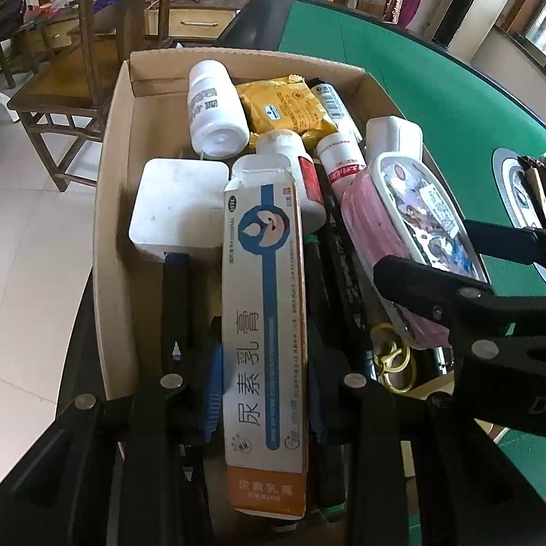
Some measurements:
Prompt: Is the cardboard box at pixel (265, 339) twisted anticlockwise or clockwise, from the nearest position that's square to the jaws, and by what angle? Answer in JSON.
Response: {"direction": "none", "degrees": 0}

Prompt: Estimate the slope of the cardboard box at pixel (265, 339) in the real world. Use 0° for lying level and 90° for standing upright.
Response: 7°.

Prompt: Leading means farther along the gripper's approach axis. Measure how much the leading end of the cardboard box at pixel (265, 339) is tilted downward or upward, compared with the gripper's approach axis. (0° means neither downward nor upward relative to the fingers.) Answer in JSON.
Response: {"direction": "up", "degrees": 57}

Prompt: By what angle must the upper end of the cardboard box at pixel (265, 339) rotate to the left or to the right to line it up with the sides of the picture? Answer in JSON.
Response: {"turn": "none", "degrees": 0}

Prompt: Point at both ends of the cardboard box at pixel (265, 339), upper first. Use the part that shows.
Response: (266, 155) and (263, 519)

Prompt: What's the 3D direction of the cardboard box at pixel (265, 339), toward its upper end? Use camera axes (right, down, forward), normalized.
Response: (0.00, -0.97, 0.23)

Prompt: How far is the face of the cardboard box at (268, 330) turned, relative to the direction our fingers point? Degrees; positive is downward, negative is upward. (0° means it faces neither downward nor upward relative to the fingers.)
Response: -33

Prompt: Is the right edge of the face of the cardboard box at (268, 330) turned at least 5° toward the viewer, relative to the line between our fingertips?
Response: Yes.

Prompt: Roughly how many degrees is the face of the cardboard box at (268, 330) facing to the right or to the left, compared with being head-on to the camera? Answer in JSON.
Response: {"direction": "left", "degrees": 19}

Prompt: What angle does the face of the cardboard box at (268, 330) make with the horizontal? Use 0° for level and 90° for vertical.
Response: 30°.

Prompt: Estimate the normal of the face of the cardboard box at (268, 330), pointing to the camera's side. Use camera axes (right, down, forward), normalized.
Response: (-0.32, -0.21, -0.92)

